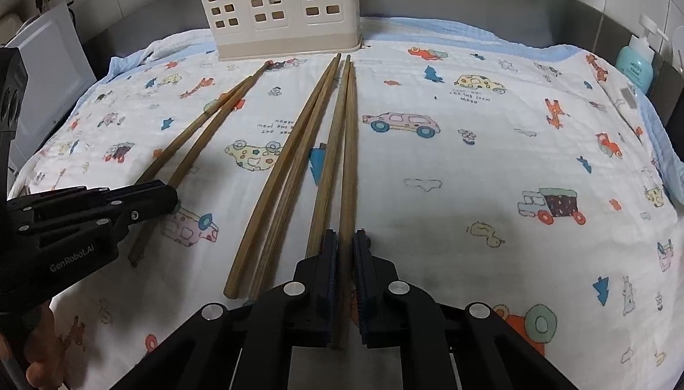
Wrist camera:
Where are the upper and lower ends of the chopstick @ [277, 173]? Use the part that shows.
[337, 53] and [227, 297]

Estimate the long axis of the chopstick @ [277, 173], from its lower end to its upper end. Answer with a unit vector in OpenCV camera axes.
x=0.20, y=-0.80, z=0.57

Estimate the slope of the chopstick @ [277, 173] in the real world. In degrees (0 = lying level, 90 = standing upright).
0 degrees.

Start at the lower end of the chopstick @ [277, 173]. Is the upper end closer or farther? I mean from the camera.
Farther.

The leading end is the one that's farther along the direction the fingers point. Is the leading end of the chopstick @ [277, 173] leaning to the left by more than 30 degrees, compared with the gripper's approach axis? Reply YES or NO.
NO

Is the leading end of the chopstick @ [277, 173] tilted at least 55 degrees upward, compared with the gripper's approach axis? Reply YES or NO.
NO

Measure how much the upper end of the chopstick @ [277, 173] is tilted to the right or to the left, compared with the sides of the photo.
To the right by 24 degrees.

